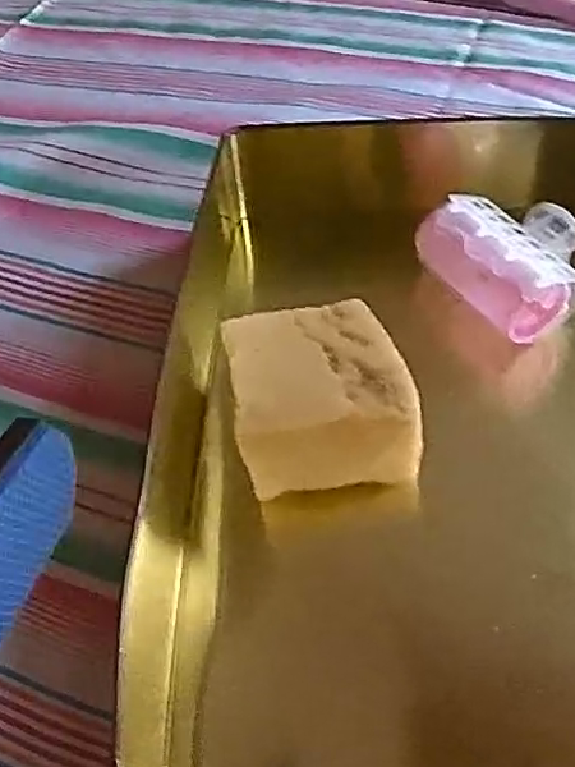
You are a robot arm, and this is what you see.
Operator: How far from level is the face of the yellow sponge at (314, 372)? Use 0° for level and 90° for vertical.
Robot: 12 degrees
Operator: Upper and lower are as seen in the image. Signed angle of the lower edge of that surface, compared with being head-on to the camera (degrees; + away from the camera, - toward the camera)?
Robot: -48
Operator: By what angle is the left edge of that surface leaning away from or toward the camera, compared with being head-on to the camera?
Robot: toward the camera by 4 degrees
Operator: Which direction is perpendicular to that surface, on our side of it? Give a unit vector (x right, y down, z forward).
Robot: (0.03, -0.74, -0.67)
